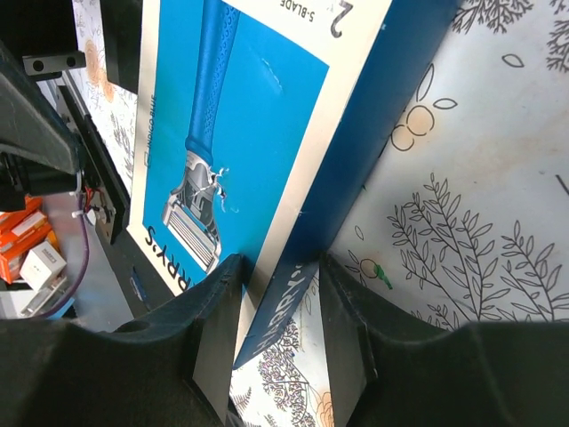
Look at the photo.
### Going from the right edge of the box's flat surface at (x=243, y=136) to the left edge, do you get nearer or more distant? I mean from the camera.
More distant

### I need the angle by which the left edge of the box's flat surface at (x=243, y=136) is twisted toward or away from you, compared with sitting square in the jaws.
43° away from me

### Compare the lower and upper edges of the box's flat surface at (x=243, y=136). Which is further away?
The lower edge

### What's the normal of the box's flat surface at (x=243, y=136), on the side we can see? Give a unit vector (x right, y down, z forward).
x=-0.69, y=0.26, z=-0.68

